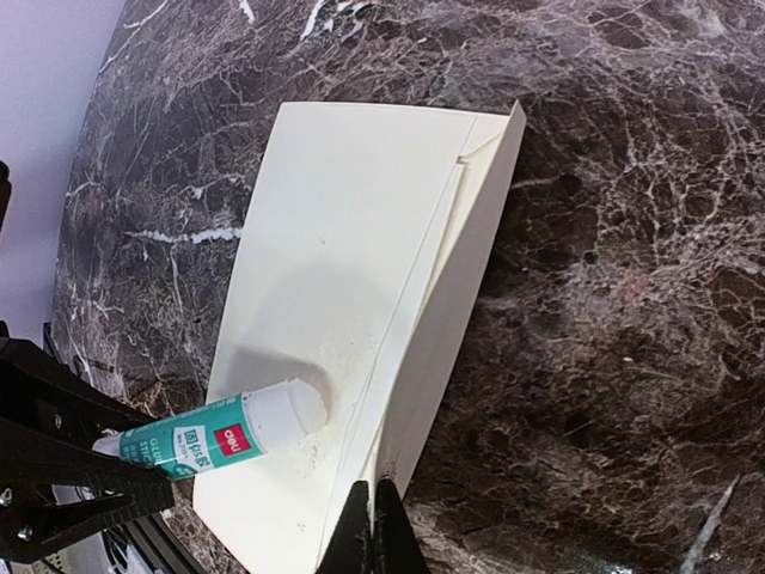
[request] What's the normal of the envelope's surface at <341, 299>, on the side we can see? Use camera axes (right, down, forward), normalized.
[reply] (-0.56, -0.08, -0.83)
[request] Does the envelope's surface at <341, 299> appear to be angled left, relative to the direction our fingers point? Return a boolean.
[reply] True
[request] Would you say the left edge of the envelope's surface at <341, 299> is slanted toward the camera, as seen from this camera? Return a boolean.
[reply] False
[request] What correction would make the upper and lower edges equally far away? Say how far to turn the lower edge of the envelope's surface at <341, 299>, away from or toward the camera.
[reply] Turn it away from the camera by 4 degrees.
